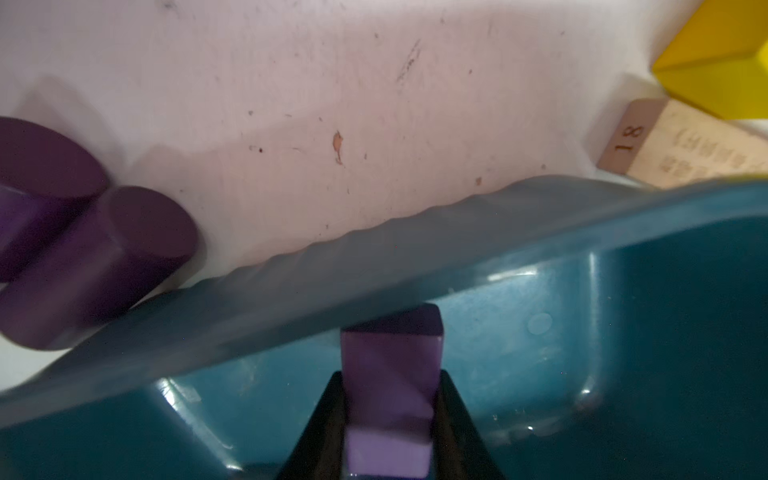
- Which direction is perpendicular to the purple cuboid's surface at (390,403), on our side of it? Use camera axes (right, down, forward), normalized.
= x=-0.08, y=0.26, z=-0.96
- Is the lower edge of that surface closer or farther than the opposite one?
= farther
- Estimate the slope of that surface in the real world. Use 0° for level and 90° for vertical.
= 11°
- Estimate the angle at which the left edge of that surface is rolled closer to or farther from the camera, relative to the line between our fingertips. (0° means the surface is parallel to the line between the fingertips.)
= farther by 5°
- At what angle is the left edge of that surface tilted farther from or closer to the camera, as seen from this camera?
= farther by 5°
